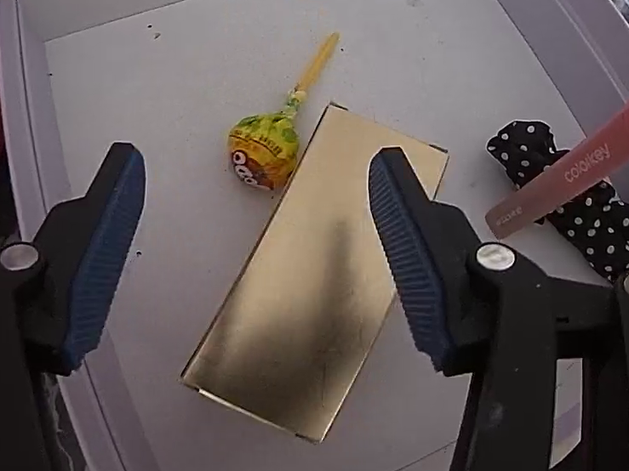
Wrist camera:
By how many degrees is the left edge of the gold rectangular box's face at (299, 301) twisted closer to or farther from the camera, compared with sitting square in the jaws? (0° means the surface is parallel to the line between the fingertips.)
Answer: closer by 1 degree
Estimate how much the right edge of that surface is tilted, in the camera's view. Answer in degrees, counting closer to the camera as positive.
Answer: -7
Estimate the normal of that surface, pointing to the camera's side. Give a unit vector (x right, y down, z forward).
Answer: (0.14, -0.19, -0.97)
